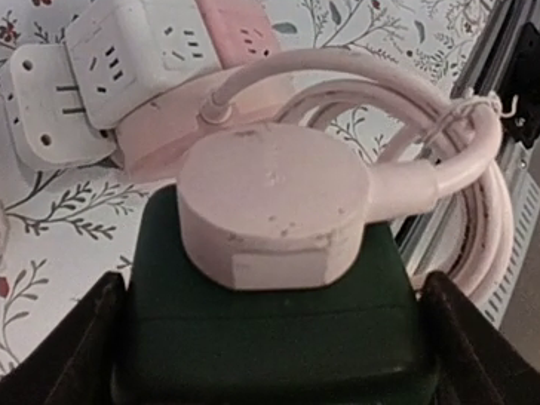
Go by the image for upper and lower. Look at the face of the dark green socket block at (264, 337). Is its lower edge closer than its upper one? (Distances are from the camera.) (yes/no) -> Yes
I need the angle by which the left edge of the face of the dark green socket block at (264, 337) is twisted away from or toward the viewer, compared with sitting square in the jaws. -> 2° toward
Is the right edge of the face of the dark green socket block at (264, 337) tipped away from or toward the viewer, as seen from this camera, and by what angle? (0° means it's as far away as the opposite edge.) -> 2° away
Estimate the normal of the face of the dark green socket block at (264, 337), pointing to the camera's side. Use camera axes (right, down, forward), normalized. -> (0.03, -0.62, -0.79)
